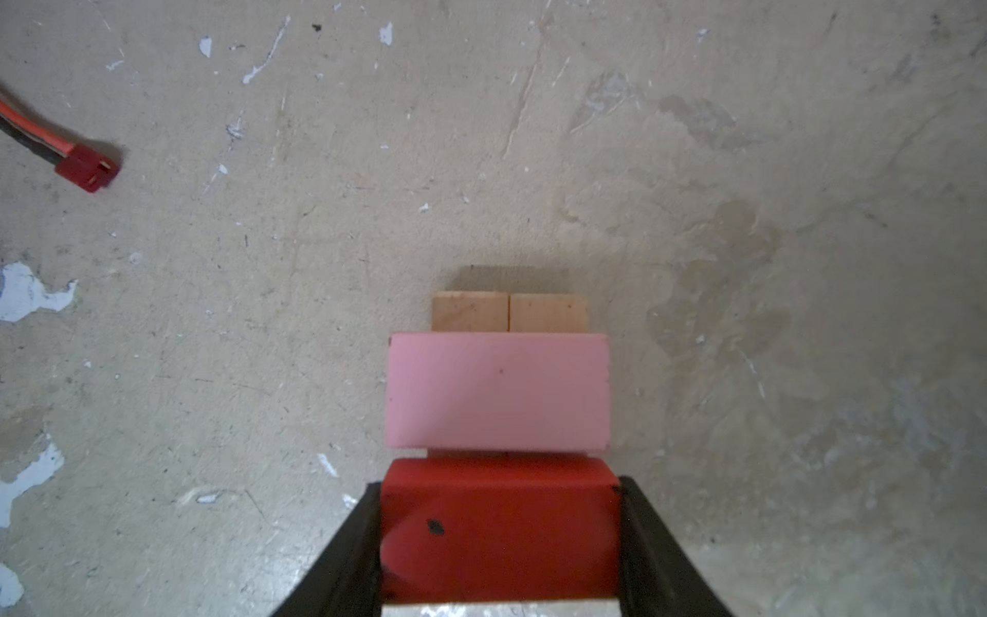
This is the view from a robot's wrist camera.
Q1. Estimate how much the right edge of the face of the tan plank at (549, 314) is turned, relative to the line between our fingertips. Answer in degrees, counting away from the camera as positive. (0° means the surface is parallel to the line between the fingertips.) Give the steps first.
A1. Normal (right, down, forward): x=-0.02, y=-0.13, z=-0.99
Line between the fingertips: x=1.00, y=0.00, z=0.01
Result: -2

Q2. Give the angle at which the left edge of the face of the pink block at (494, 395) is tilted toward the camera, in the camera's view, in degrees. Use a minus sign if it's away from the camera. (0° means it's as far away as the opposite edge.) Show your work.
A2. Normal (right, down, forward): x=-0.03, y=-0.08, z=-1.00
Result: -1

